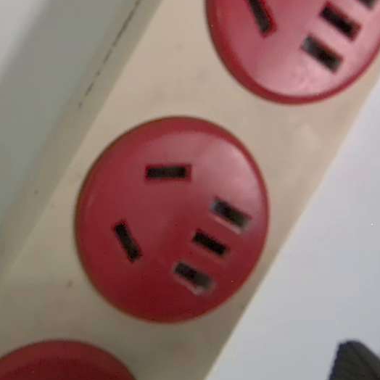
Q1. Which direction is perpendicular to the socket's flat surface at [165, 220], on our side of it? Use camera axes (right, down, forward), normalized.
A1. x=0.28, y=0.32, z=-0.90

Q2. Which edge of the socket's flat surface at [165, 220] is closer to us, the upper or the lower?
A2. Upper.

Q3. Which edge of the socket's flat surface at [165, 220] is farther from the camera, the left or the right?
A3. Right.

